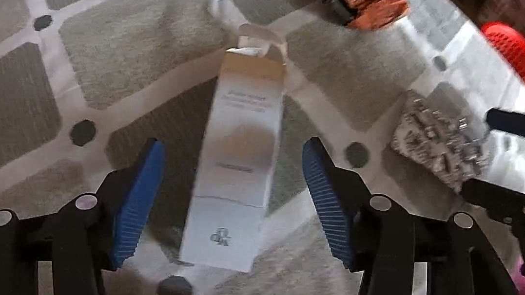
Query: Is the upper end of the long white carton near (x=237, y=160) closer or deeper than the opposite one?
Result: Deeper.
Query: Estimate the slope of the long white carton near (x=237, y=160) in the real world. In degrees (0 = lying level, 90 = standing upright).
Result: 3°.
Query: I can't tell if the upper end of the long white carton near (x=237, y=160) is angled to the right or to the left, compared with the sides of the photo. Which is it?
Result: Right.
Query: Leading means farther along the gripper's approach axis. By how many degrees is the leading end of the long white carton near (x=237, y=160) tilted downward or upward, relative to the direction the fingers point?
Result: Up by 44°.
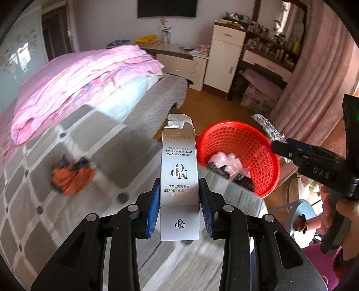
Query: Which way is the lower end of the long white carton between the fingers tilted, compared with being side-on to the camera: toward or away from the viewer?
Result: Toward.
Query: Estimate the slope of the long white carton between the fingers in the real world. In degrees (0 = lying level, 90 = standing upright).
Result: 7°.
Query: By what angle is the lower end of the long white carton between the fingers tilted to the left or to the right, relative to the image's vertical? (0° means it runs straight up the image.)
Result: 0°.
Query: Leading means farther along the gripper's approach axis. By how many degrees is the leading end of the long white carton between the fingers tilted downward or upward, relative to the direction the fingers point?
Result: Up by 45°.
